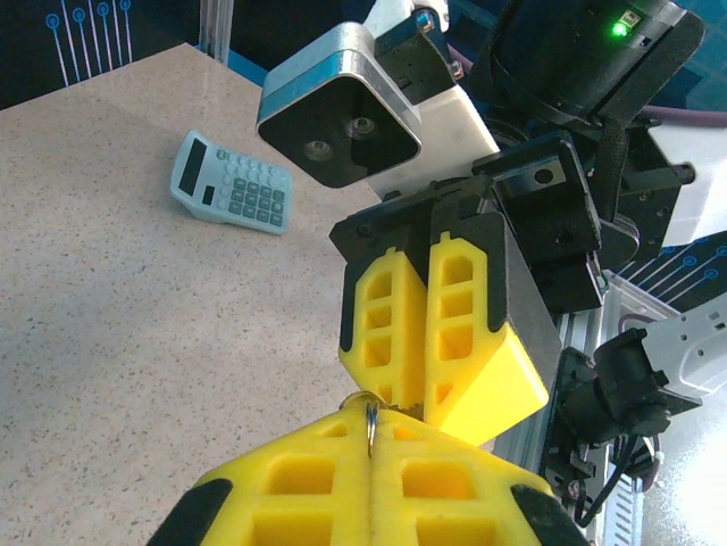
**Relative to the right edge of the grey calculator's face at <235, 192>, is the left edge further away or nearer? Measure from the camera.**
Nearer

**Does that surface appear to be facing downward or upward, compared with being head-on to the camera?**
Up

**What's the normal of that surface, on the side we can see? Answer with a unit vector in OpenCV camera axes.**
[0.44, -0.54, -0.71]

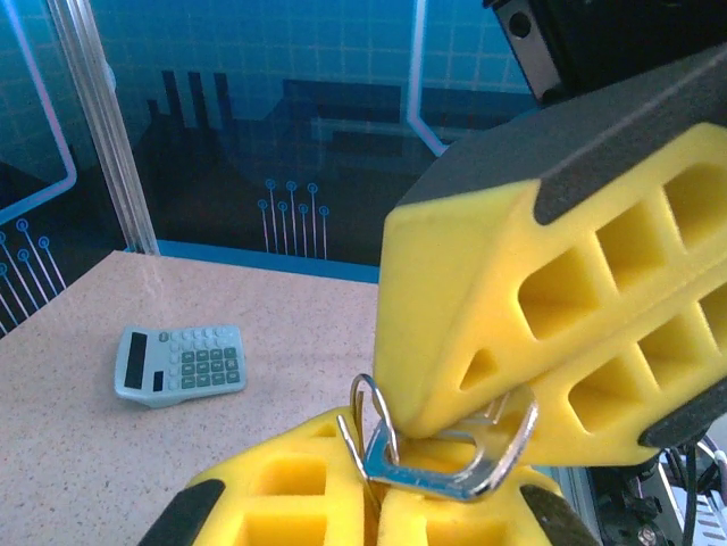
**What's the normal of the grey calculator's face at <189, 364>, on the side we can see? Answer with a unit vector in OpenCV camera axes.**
[0.15, -0.83, -0.54]

